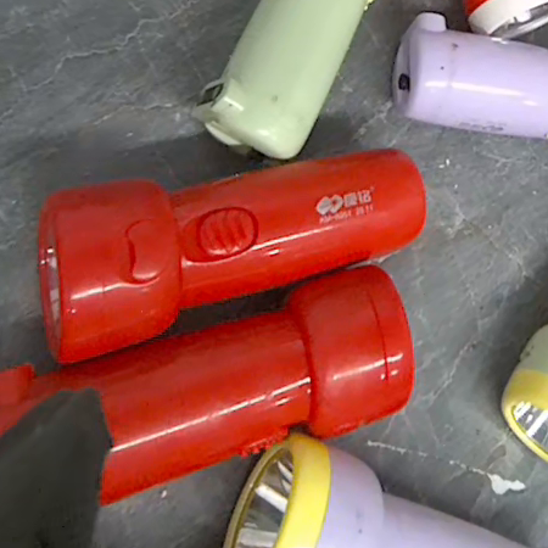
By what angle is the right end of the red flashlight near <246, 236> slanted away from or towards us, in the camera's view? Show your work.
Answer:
Ends: right <424, 187>; left <40, 292>
Axis, left to right (right, down, forward): [0.91, -0.22, 0.36]
Result: 21 degrees away from us
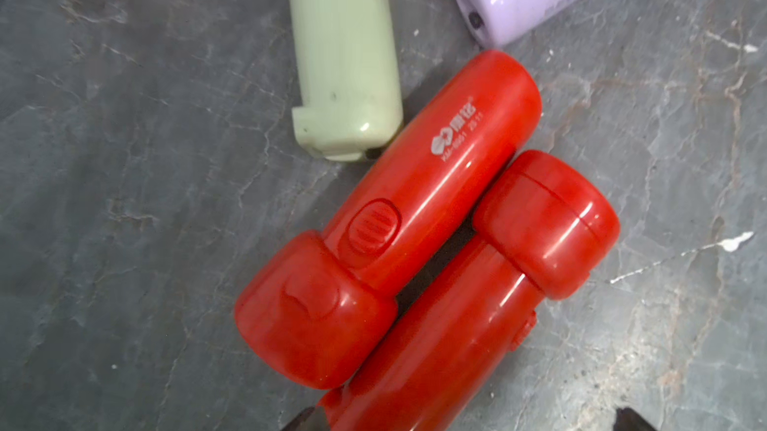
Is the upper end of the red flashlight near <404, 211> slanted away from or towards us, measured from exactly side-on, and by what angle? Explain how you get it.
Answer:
Ends: upper <525, 70>; lower <272, 367>
Axis, lower to upper (right, down, forward): [0.66, -0.75, 0.00]
Result: 3 degrees away from us
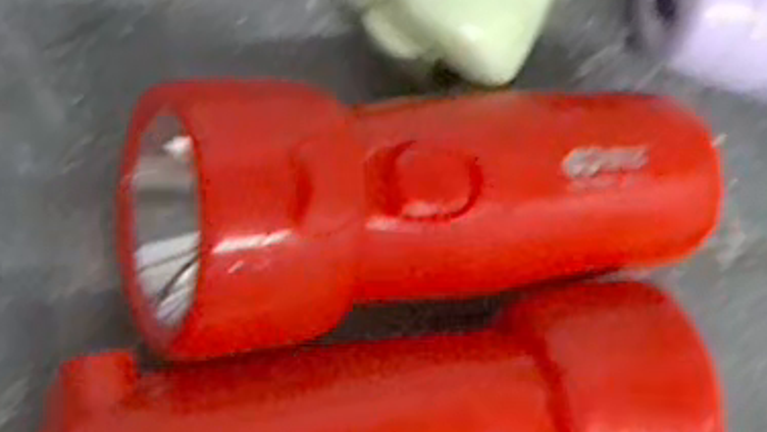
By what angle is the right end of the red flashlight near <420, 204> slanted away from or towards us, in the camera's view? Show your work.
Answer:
Ends: right <719, 168>; left <119, 239>
Axis, left to right (right, down, forward): [0.85, -0.09, 0.52]
Result: 34 degrees away from us
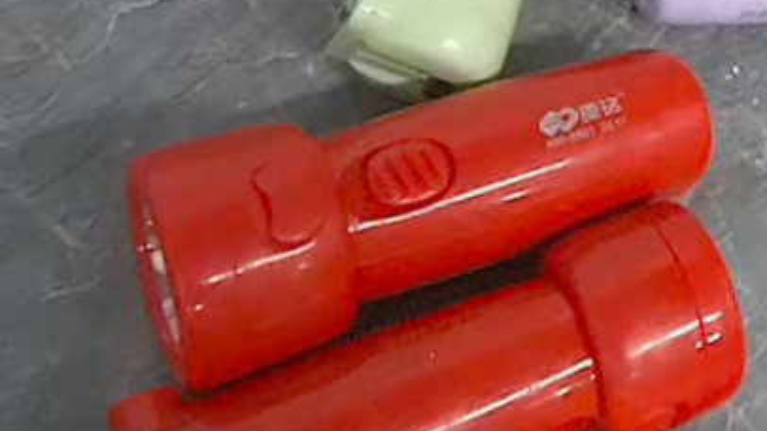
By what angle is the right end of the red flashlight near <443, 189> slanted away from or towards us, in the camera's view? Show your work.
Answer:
Ends: right <704, 97>; left <144, 295>
Axis, left to right (right, down, forward): [0.91, -0.30, 0.29]
Result: 21 degrees away from us
